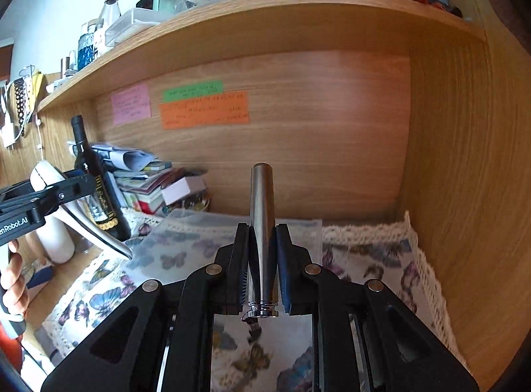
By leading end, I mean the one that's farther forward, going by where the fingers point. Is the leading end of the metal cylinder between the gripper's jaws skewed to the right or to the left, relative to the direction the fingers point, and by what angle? 1° right.
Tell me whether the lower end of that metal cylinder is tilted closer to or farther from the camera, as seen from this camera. Closer.
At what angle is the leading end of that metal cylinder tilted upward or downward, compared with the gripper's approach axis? 35° up.
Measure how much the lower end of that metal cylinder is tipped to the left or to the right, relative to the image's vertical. 0°.
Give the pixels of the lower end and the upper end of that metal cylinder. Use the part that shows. (261, 317) and (262, 163)
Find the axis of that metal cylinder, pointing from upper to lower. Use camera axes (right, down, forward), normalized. [0.01, 0.81, -0.59]
